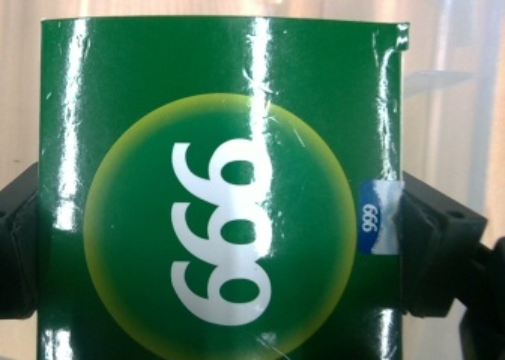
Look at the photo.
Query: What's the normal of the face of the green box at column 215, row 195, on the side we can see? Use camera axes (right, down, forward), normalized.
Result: (0.20, 0.05, -0.98)
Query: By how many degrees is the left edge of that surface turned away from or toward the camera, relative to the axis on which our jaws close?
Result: 0°.
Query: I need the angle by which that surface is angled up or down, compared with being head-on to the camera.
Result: Down by 5°.
